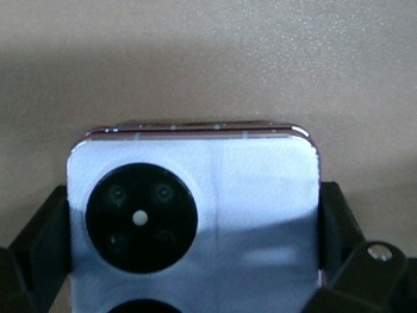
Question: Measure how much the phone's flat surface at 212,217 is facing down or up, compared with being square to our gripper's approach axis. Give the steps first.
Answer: Normal (right, down, forward): [0.02, 0.26, -0.97]
Fingers: [0.03, -0.38, 0.93]
Result: 7 degrees up

